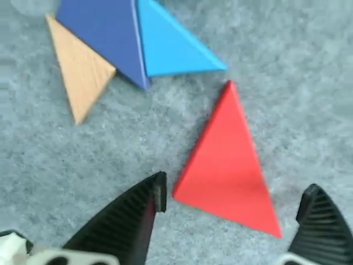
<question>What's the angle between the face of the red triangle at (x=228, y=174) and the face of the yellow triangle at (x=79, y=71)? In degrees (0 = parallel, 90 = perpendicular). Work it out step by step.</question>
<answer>Normal (right, down, forward): [-0.06, 0.42, -0.90]
Other normal: [-0.07, 0.40, -0.92]
Result: 2°.</answer>
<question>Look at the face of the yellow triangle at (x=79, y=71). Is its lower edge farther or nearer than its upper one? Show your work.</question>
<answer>Normal (right, down, forward): [-0.07, 0.40, -0.92]
Result: Farther.</answer>
